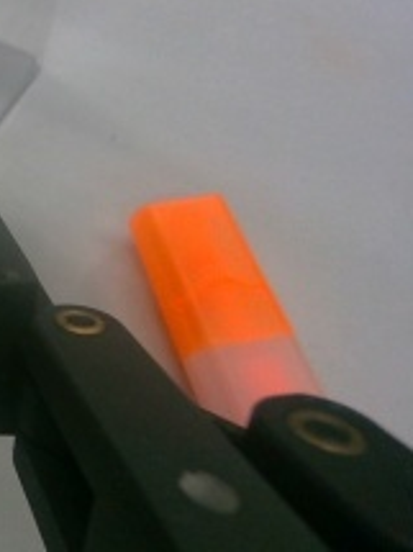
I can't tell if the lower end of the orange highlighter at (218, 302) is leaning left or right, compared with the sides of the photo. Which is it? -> Right
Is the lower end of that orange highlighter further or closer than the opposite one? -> Closer
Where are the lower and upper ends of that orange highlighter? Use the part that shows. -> (270, 420) and (171, 196)
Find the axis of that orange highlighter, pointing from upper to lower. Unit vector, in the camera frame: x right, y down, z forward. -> [0.33, 0.89, -0.31]
